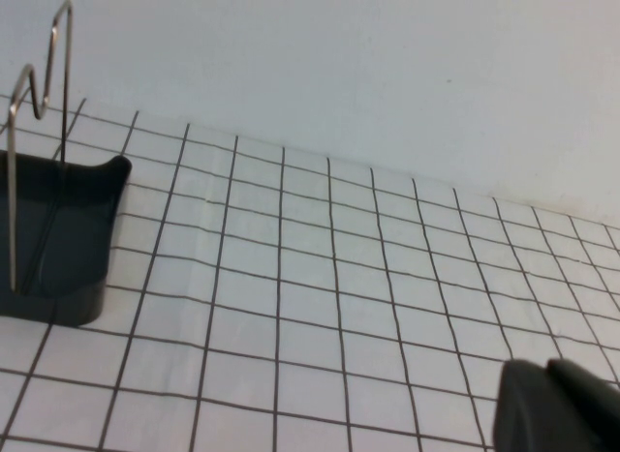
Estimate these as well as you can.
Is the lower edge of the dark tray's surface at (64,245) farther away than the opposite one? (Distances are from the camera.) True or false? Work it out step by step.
Normal (right, down, forward): (0.29, -0.74, -0.61)
Result: False.
